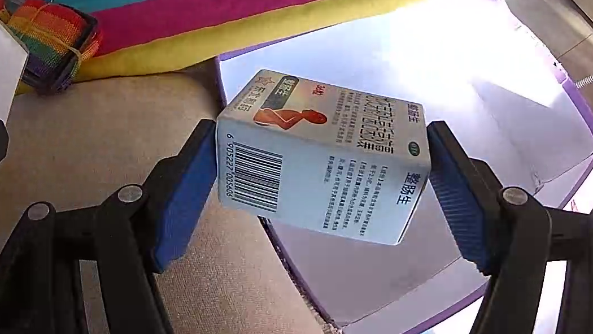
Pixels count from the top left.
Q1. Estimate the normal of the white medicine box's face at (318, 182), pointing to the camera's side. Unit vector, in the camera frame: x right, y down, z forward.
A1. [-0.23, 0.56, -0.80]

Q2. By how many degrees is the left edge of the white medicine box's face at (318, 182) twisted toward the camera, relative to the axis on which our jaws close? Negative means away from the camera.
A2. -10

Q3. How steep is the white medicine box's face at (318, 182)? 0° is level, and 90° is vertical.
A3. 56°

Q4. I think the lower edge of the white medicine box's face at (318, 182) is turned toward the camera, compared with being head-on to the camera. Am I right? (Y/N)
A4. N

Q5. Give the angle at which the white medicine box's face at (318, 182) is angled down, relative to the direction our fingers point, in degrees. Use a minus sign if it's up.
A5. -2

